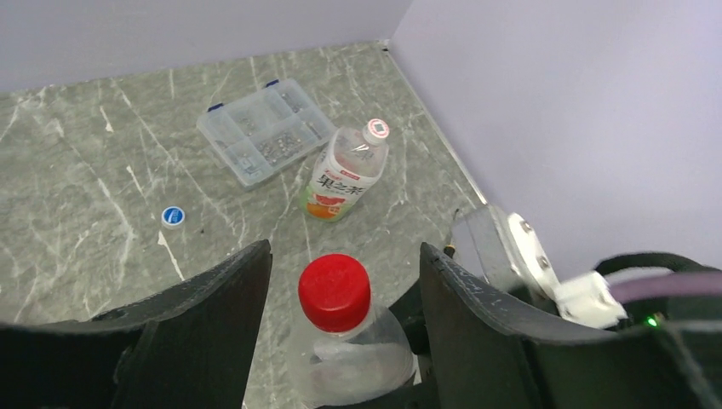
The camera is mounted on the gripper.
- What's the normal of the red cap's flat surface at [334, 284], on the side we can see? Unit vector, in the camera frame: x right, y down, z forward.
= (-0.06, -0.55, -0.83)
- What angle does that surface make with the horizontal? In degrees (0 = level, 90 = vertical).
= 28 degrees
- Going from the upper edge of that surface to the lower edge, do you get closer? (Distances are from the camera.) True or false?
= true
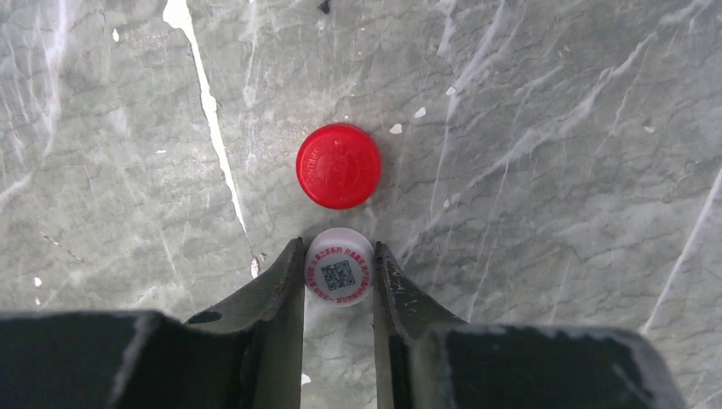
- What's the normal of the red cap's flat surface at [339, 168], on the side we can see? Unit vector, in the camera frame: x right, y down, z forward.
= (0.03, 0.25, -0.97)
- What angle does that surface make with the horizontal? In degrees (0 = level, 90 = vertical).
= 4 degrees
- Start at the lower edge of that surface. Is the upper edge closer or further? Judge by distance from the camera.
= closer
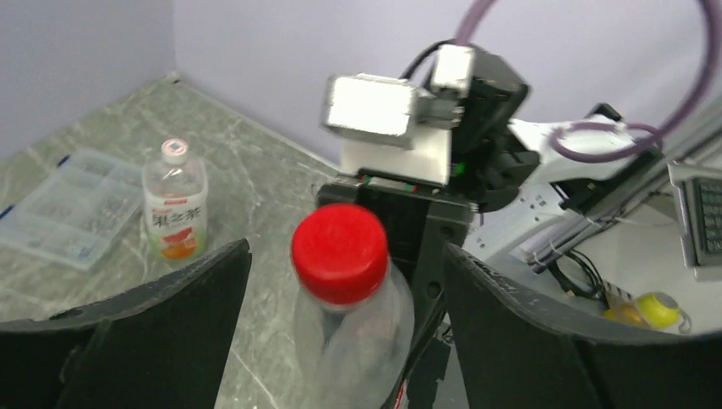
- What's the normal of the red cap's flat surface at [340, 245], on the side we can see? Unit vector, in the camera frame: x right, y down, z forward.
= (0.06, -0.57, -0.82)
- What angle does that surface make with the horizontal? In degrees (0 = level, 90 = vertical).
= 17 degrees
